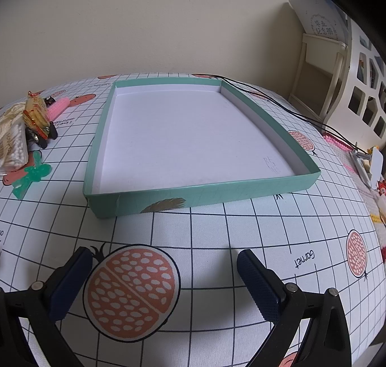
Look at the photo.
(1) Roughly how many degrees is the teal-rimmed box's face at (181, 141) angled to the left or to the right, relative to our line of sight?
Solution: to the right by 8°
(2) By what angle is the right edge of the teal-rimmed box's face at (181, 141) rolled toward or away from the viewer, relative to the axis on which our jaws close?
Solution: 0°
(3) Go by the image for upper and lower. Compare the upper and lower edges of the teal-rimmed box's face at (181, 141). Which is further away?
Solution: the upper edge
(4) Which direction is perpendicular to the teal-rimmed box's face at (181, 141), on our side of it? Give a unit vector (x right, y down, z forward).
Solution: (0.14, -0.66, -0.74)
